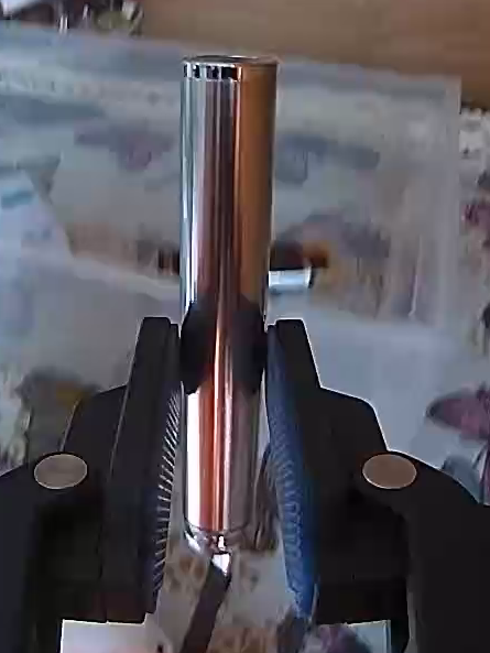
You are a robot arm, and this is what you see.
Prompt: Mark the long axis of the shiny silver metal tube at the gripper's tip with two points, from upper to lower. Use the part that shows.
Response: (232, 57) and (213, 550)

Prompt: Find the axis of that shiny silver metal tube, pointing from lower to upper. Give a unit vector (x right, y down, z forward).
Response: (0.05, -0.93, -0.36)

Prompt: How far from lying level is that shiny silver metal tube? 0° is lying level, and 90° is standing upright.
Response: 62 degrees

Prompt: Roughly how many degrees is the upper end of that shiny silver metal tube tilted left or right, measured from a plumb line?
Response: 3 degrees right

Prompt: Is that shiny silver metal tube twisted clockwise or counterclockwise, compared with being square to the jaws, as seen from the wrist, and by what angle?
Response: 2 degrees clockwise

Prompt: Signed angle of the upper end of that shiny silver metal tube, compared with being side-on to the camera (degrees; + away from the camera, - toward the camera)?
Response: -22

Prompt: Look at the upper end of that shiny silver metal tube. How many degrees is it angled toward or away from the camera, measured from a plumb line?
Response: 28 degrees away from the camera

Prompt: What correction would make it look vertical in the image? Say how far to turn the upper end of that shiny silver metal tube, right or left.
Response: Turn it 2 degrees left

